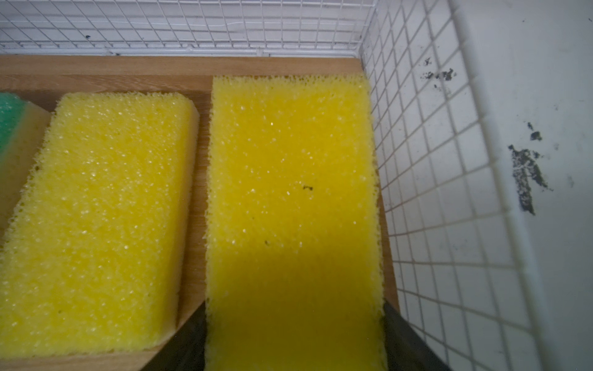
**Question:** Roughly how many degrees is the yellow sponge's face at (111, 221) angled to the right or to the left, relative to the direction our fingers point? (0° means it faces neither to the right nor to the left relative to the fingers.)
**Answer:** to the right by 3°

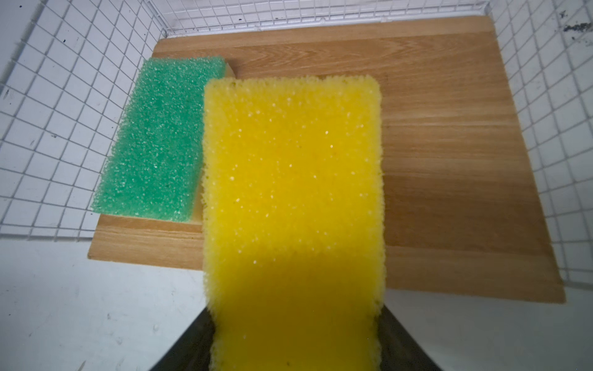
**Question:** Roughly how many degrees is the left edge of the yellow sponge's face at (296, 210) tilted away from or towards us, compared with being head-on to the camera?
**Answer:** away from us by 2°

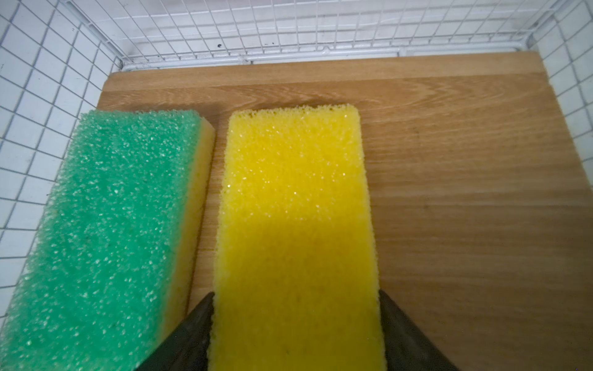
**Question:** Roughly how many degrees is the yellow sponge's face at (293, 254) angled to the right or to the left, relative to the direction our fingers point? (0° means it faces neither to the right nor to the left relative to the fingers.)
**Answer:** to the left by 6°

